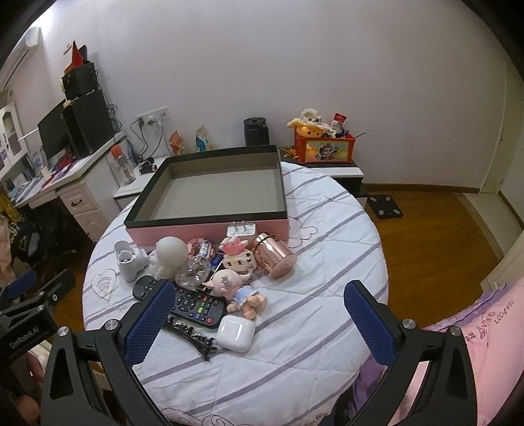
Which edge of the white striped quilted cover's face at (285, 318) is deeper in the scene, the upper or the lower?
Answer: Upper.
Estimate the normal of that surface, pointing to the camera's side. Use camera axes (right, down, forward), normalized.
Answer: x=-0.07, y=-0.74, z=-0.67
